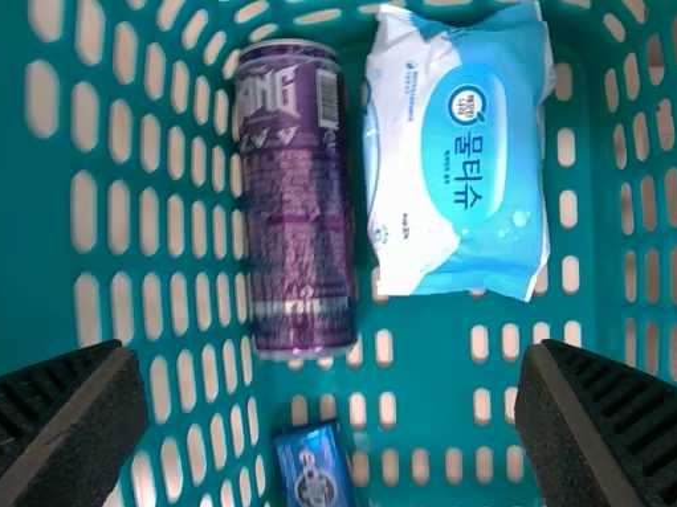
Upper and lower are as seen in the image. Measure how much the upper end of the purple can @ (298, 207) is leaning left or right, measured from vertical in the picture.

5° left.

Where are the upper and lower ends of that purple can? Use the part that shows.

(284, 40) and (310, 357)

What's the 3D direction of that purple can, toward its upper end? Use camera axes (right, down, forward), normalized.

[-0.07, -1.00, 0.03]

